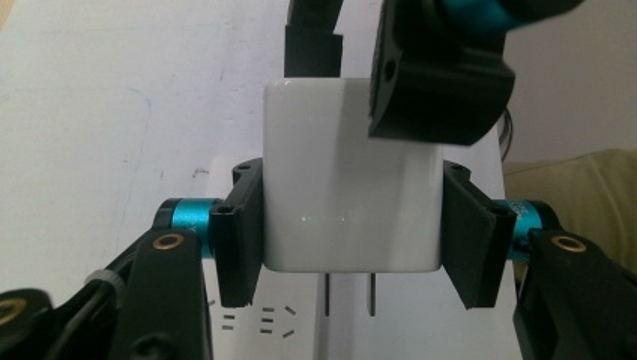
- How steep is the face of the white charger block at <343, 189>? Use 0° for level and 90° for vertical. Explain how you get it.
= Normal (right, down, forward): (0.00, 0.05, -1.00)
Up: (-0.11, -0.31, -0.94)
Result: 22°
